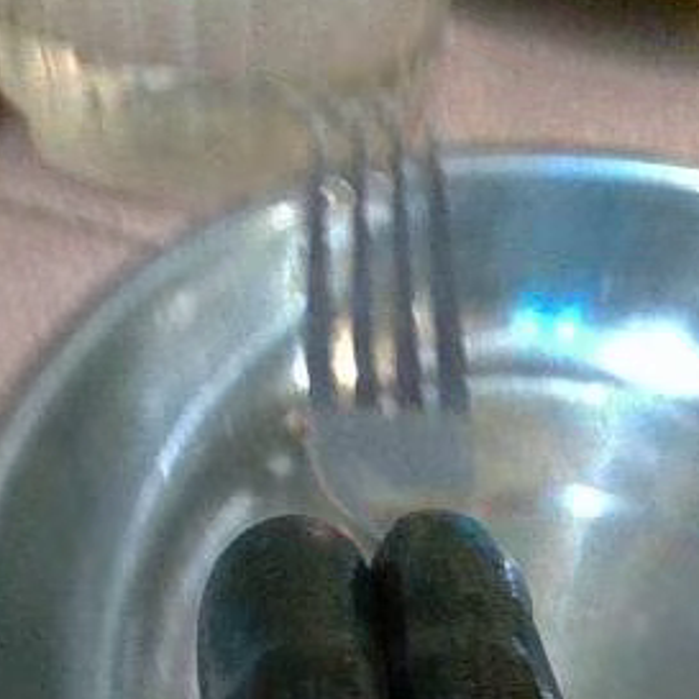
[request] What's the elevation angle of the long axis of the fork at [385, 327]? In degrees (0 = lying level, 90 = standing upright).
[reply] 32°
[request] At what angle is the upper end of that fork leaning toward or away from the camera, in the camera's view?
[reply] Away from the camera by 12°
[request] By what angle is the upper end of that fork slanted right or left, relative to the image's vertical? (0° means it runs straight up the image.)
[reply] Left by 3°
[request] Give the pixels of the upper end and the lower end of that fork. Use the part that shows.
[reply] [375, 107] and [394, 533]
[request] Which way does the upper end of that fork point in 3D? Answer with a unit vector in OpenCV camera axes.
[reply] [-0.05, -0.98, 0.17]
